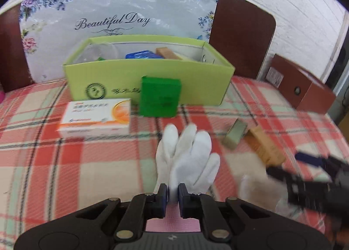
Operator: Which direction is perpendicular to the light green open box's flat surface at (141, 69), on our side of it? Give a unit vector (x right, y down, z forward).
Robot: (0.17, 0.73, -0.67)
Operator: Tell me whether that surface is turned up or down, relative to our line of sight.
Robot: down
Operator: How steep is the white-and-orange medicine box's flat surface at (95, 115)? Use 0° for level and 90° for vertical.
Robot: 3°
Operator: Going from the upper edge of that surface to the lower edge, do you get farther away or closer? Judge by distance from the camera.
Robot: closer
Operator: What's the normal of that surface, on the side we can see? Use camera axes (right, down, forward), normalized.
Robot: (0.18, -0.66, -0.73)
